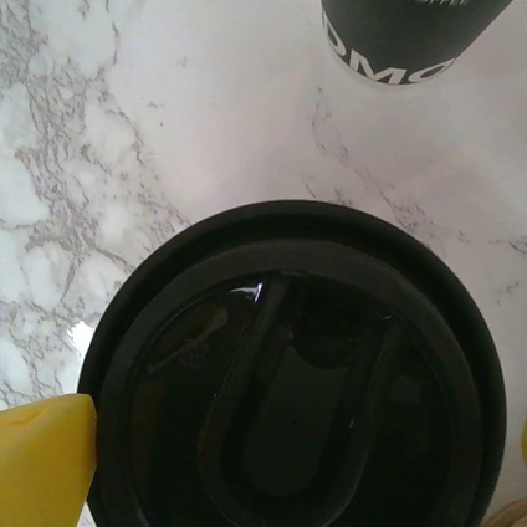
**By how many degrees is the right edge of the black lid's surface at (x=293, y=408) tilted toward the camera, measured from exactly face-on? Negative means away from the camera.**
5

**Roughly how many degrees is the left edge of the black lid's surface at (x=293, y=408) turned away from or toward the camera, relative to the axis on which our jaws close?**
away by 3°

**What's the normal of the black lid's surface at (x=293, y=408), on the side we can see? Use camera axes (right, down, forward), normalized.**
(-0.15, 0.01, -0.99)

